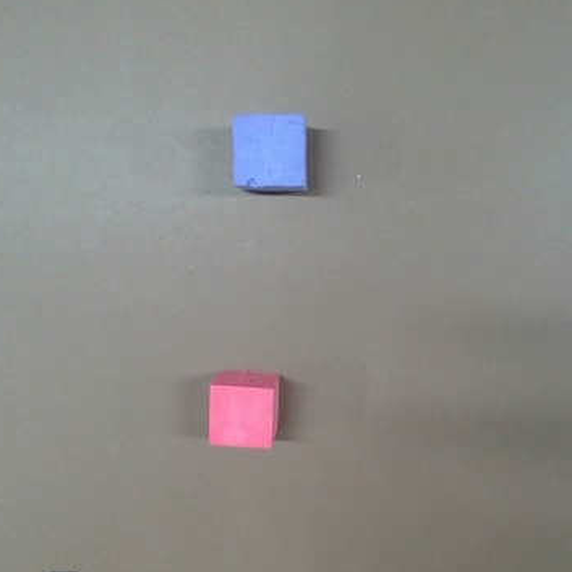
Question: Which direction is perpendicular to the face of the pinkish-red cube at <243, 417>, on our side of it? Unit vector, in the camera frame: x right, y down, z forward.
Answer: x=-0.11, y=0.04, z=-0.99

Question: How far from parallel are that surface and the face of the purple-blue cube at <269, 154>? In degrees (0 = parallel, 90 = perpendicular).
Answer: 4°

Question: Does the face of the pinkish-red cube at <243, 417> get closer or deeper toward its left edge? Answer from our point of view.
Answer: deeper

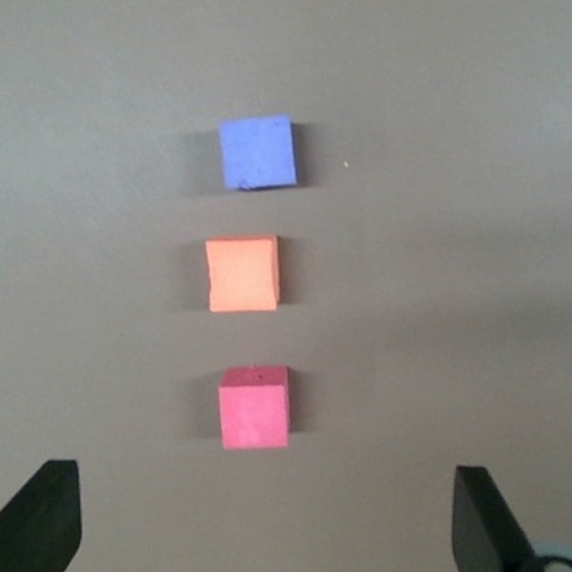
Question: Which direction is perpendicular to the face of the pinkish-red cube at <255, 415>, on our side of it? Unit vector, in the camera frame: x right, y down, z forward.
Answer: x=-0.08, y=0.11, z=-0.99

